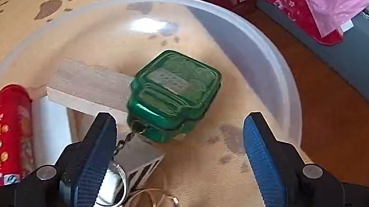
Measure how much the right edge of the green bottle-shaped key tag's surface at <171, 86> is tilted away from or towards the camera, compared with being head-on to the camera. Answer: 13° away
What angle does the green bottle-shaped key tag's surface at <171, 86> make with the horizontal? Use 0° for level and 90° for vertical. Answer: 18°
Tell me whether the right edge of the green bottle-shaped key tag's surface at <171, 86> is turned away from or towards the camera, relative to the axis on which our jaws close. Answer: away
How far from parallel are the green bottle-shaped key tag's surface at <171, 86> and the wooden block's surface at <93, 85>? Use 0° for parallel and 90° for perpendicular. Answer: 10°
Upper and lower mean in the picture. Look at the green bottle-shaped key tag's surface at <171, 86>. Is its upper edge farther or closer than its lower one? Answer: farther
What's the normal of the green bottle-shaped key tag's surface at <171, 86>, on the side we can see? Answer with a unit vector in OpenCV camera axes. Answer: x=0.21, y=-0.57, z=-0.79
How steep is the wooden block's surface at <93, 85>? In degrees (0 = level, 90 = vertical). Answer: 8°
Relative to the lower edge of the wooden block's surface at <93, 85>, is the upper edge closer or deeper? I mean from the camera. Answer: deeper
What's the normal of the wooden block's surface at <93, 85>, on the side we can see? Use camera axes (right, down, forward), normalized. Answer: x=0.03, y=-0.58, z=-0.81
